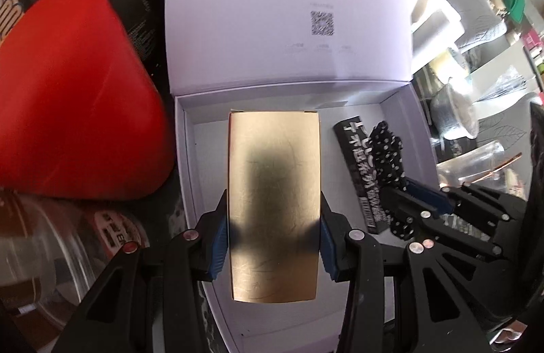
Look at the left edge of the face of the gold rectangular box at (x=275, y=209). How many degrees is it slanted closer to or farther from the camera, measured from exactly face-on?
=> 4° closer
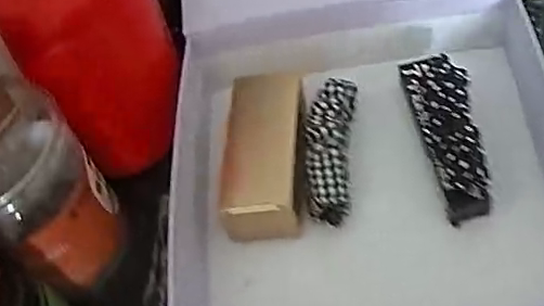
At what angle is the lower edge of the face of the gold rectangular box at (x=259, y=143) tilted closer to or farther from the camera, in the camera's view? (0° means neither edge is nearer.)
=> 37° closer
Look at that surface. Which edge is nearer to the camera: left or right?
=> right
